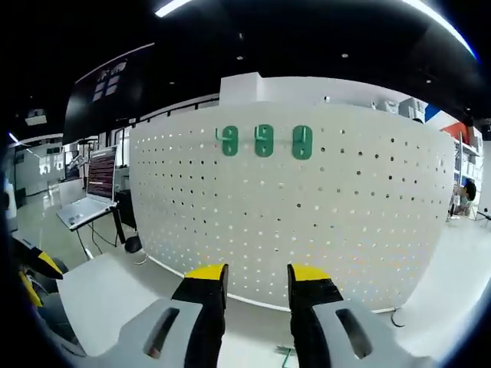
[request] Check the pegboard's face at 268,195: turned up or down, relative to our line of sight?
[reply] down
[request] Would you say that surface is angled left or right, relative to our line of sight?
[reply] left
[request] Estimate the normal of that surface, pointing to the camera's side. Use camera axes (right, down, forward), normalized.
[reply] [-0.37, 0.17, -0.91]
